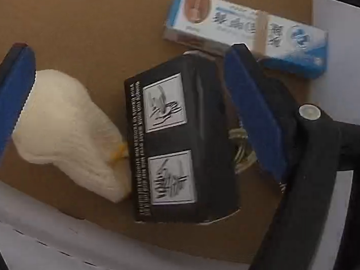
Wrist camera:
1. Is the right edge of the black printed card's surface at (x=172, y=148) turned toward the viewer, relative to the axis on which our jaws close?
yes
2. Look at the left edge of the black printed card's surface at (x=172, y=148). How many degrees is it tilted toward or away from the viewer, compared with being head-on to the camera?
away from the viewer by 40°
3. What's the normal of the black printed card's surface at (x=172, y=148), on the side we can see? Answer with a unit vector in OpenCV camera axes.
(-0.62, 0.01, -0.78)
